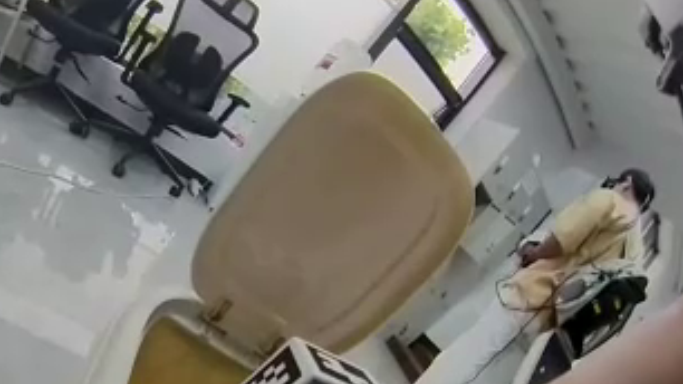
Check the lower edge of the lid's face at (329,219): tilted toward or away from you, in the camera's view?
away
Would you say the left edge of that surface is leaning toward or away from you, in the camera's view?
toward
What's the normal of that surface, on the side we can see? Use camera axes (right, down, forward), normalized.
[0.35, 0.17, -0.92]
